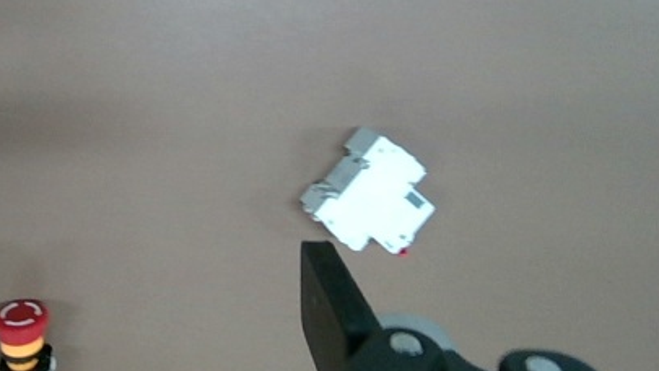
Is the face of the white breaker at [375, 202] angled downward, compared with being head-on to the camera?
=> yes
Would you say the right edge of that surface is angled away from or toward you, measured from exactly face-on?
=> away from me
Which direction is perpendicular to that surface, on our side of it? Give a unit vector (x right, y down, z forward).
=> x=0.35, y=0.29, z=-0.89
